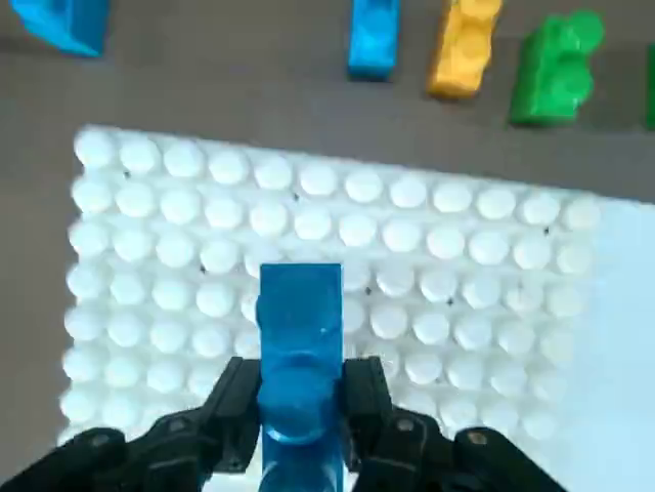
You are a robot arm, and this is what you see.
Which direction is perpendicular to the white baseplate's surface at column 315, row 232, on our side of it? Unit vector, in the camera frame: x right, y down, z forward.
x=-0.01, y=0.12, z=-0.99

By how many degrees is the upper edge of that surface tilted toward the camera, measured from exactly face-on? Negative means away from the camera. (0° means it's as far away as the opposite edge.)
5

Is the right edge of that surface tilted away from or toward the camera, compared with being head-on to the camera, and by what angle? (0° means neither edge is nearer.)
Toward the camera by 2°

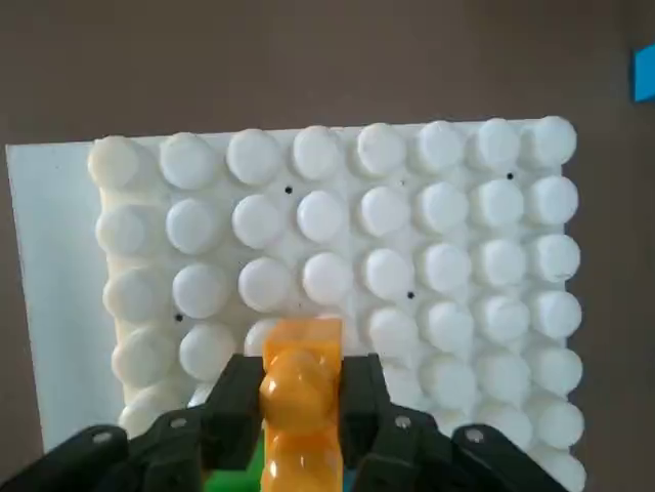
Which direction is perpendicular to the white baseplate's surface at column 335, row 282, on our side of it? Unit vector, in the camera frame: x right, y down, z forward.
x=0.11, y=0.07, z=-0.99

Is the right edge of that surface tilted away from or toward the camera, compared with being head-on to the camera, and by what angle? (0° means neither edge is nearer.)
Away from the camera by 8°

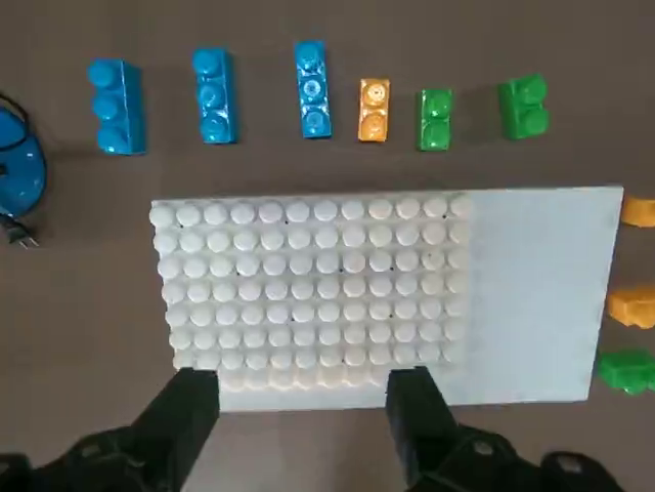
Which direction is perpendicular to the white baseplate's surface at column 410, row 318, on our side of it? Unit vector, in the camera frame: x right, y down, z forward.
x=0.06, y=0.24, z=-0.97

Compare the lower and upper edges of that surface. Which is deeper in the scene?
The lower edge

